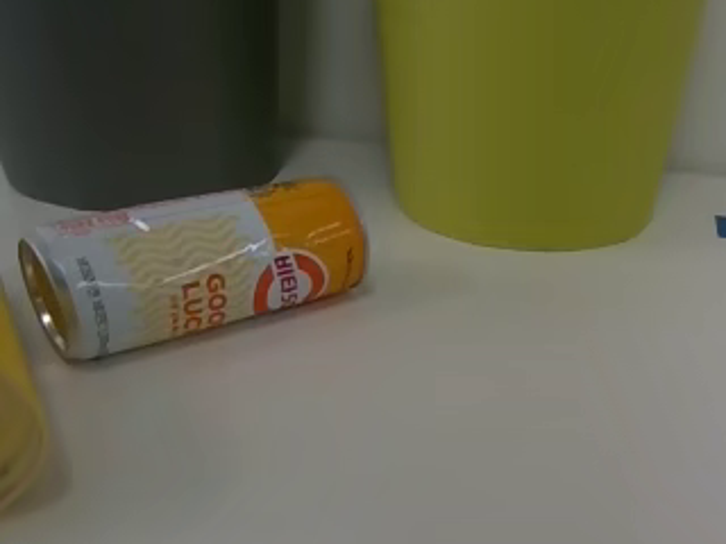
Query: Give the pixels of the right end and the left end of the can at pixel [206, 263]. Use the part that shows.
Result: [364, 228] and [32, 302]
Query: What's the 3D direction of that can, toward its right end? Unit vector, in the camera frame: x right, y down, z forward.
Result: (0.86, -0.23, 0.46)
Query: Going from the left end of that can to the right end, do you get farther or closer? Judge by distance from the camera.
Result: farther
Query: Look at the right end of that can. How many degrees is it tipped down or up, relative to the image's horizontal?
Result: 13° up
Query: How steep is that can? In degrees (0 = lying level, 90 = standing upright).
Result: 1°
